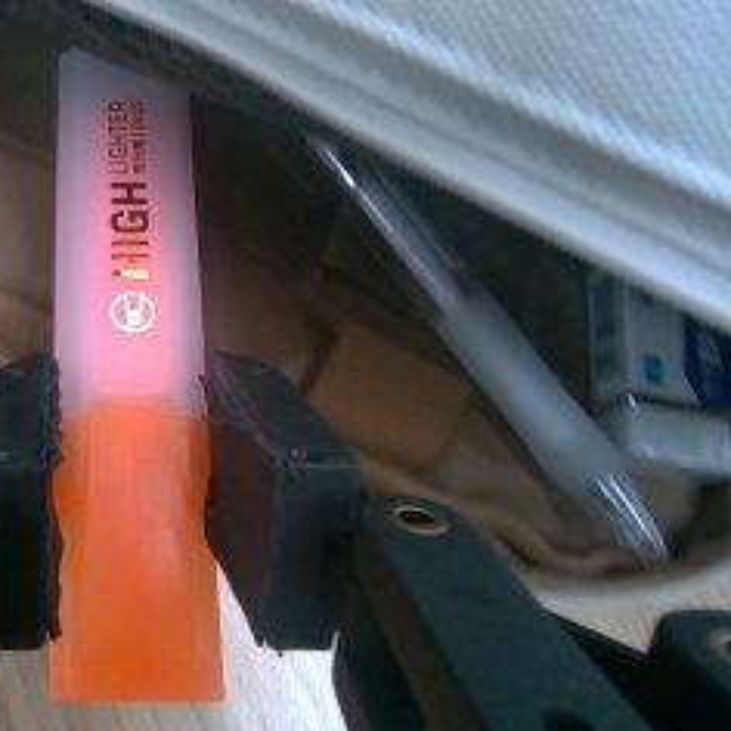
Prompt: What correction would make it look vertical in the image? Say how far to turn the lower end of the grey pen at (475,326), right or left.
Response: Turn it 38 deg left

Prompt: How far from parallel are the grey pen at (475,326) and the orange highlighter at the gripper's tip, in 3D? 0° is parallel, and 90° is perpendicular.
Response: 32 deg

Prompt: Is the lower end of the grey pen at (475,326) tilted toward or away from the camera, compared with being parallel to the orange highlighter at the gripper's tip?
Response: Away from the camera

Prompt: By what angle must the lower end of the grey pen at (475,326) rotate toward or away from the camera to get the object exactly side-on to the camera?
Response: Turn it 2 deg toward the camera

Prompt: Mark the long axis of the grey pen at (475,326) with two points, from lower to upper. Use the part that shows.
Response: (660,561) and (321,132)

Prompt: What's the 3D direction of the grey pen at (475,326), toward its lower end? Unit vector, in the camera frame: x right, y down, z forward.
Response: (0.56, 0.83, 0.00)

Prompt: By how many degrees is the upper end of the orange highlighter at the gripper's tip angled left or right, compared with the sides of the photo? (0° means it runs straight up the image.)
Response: 1 deg left

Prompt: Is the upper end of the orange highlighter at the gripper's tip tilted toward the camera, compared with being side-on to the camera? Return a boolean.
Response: False

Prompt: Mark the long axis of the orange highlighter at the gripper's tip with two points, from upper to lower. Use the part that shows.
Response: (127,47) and (137,701)

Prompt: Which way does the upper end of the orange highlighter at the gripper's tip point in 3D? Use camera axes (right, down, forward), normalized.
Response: (-0.12, -0.94, 0.33)

